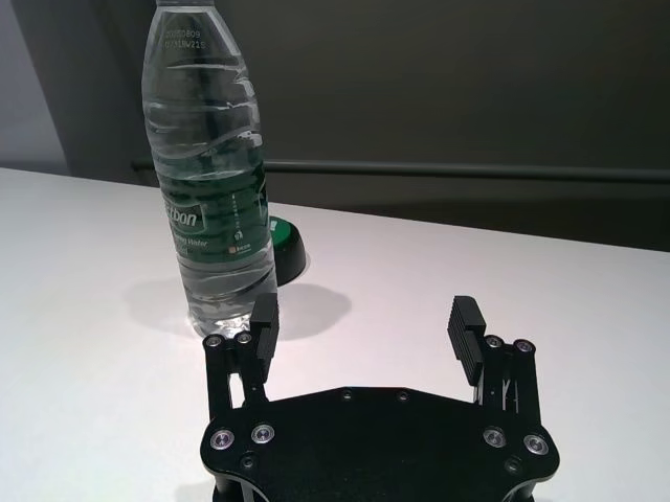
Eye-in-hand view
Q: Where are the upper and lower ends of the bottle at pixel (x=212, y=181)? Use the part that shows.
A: (x=184, y=0) and (x=237, y=336)
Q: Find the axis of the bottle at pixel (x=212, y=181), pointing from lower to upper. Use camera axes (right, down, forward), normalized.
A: (-0.02, -0.89, -0.45)
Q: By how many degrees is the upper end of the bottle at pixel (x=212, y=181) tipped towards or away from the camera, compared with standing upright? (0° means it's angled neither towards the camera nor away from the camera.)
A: 4 deg away
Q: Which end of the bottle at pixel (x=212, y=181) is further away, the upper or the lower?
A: lower
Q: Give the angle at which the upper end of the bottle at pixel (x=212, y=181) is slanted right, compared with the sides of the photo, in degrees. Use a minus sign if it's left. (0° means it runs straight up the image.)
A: -9
